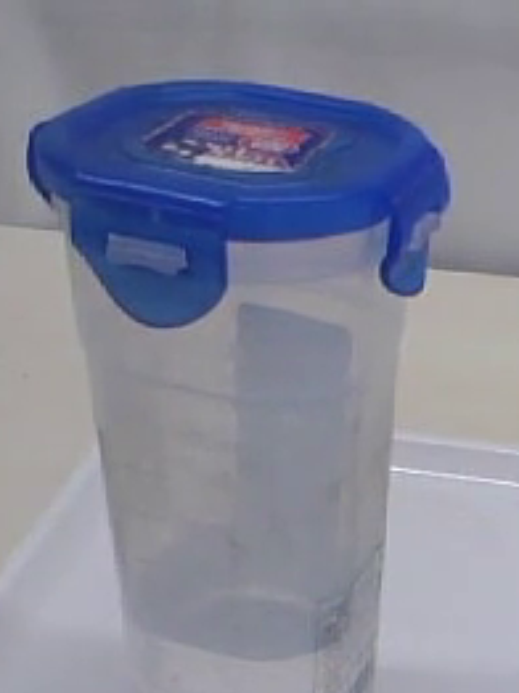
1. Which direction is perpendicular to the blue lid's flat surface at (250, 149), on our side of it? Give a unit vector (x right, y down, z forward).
(0.02, -0.90, -0.43)
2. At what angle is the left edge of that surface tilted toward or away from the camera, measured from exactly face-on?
5° toward the camera
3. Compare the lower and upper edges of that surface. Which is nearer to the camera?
the lower edge
